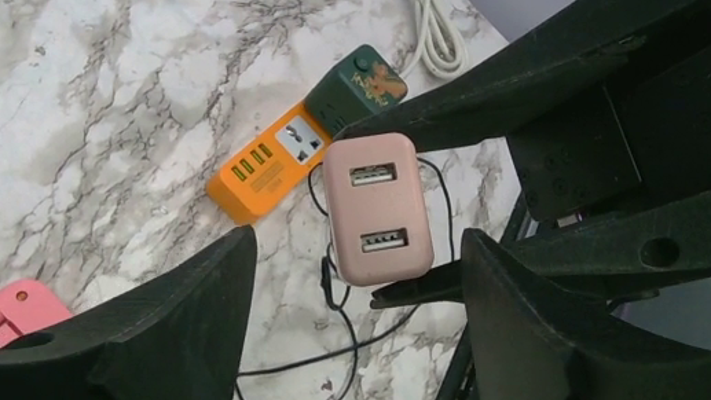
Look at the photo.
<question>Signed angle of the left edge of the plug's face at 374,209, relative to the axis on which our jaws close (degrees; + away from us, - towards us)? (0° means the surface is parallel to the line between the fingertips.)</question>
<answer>-7</answer>
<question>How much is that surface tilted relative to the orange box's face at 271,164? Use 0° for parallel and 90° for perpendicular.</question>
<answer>30°</answer>
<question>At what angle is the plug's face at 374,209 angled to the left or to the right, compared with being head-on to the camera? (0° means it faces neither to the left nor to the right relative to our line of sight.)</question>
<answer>to the right by 7°</answer>
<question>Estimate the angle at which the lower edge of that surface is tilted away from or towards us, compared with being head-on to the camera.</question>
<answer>towards us by 6°</answer>
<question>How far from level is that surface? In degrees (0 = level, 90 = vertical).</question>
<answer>29°</answer>
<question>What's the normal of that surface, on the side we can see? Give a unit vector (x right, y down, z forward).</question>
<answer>x=0.08, y=-0.12, z=-0.99</answer>
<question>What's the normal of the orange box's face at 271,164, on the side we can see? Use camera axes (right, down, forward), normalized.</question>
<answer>x=0.51, y=-0.32, z=-0.80</answer>
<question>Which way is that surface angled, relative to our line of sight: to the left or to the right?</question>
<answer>to the right</answer>
